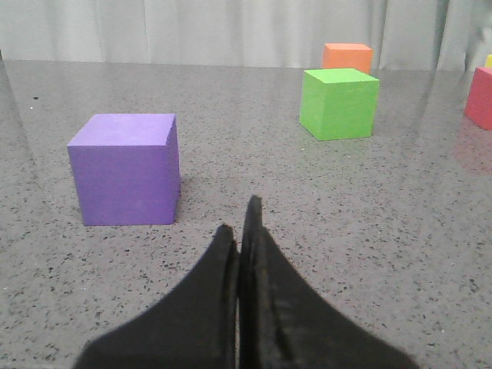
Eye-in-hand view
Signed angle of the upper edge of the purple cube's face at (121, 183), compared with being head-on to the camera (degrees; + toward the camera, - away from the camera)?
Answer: 28
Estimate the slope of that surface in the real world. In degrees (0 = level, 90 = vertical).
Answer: 89 degrees
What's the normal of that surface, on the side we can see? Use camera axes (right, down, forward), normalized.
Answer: [0.05, 0.47, -0.88]
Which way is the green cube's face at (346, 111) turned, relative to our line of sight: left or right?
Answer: right
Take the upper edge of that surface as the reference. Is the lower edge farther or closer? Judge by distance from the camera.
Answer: farther
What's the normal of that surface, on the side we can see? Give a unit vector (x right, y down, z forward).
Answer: [0.21, 0.47, -0.86]
